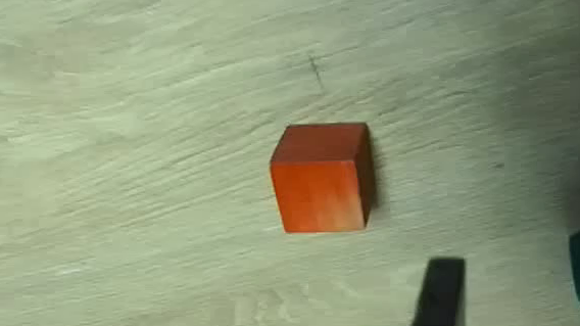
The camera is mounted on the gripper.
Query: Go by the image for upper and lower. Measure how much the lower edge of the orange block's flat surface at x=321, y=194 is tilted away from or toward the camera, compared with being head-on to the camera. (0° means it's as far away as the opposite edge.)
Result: Away by 34 deg.
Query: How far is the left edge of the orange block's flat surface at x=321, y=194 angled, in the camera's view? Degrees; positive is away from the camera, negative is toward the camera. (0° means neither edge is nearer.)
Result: 12
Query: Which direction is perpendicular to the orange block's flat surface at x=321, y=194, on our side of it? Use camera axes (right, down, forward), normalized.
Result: (-0.21, 0.51, -0.83)
